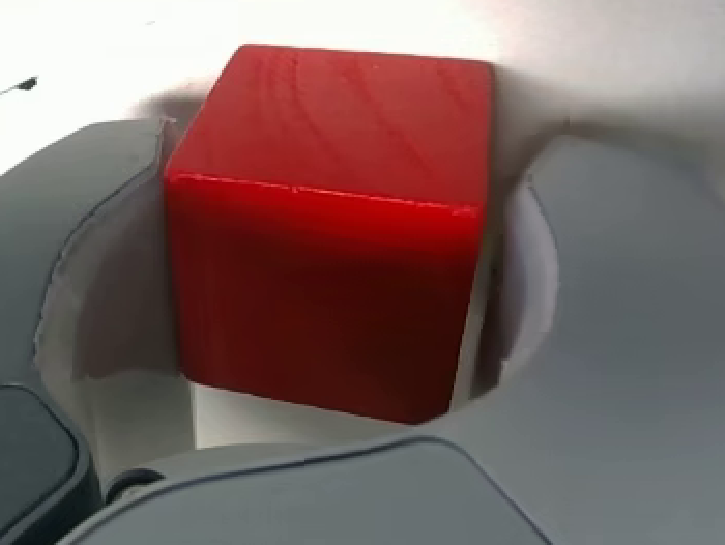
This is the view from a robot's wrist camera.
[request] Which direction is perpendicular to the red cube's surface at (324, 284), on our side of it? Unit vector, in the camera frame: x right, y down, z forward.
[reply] (-0.12, 0.57, -0.82)
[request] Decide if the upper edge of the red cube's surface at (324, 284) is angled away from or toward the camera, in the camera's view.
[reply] Toward.
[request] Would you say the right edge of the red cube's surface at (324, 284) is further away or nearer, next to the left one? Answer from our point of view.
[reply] Nearer.
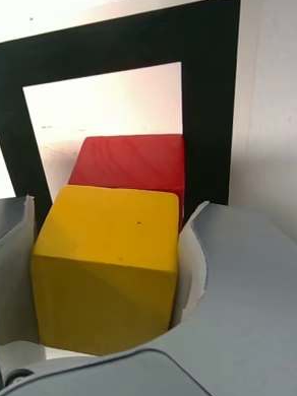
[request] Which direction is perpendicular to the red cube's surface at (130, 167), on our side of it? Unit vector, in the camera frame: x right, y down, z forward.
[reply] (0.01, -0.84, -0.55)
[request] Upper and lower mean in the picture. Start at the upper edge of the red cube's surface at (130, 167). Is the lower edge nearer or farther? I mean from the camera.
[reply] Nearer.
